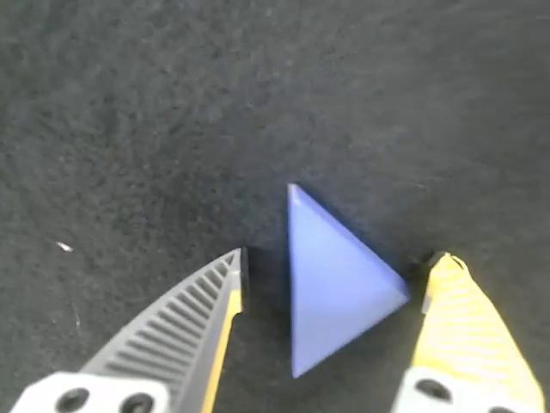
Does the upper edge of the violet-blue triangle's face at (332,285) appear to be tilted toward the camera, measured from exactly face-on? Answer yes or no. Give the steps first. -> Normal (right, down, forward): [-0.02, 0.40, -0.92]
Result: Yes.
